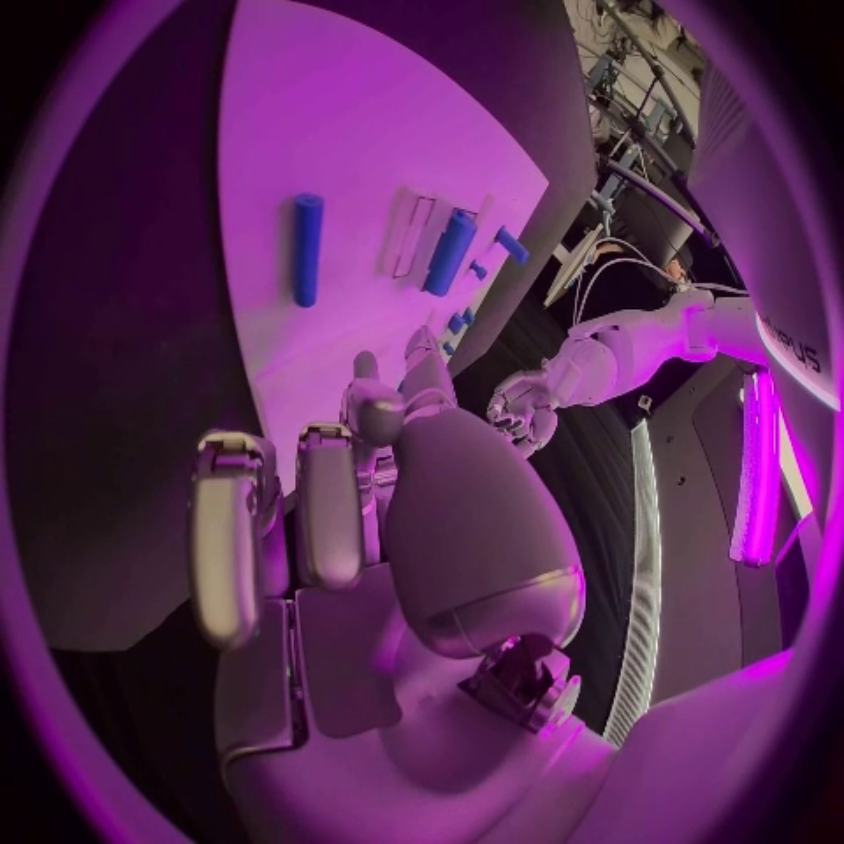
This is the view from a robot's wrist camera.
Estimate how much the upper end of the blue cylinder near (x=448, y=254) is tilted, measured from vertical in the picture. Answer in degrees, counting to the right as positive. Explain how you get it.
Ends: upper (x=466, y=214); lower (x=431, y=294)
Result: 24

